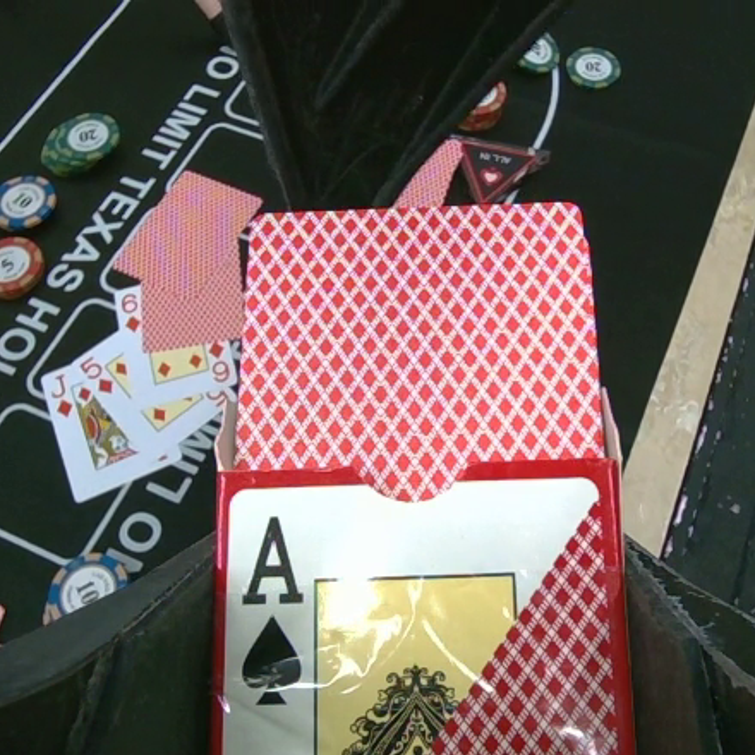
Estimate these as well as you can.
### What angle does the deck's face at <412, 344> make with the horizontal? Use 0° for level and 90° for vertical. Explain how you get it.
Normal (right, down, forward): [-0.12, -0.40, -0.91]
Up: [-0.10, -0.44, -0.89]
Result: 3°

